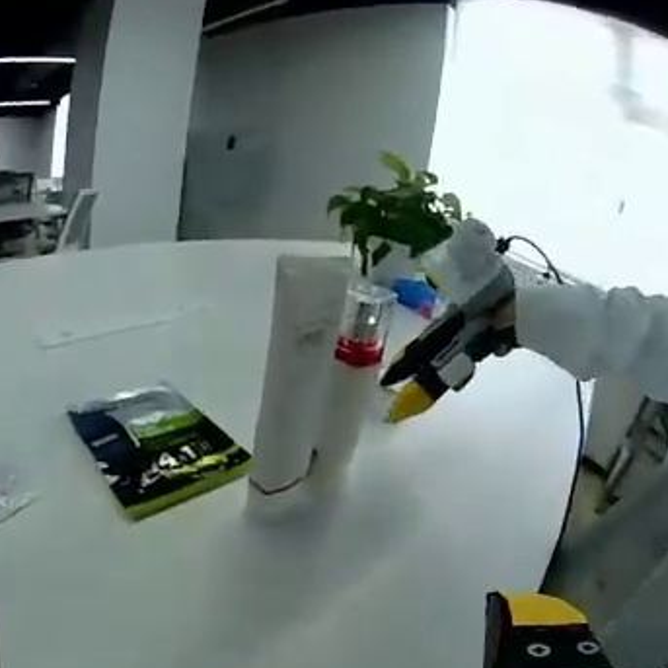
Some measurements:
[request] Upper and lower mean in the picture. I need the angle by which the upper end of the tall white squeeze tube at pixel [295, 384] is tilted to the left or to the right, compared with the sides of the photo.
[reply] To the right by 9°
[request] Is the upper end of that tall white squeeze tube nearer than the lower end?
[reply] Yes
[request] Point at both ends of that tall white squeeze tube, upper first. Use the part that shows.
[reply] [314, 250] and [272, 518]
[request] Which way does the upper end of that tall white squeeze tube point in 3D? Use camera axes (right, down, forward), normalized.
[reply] (0.17, -0.93, -0.33)
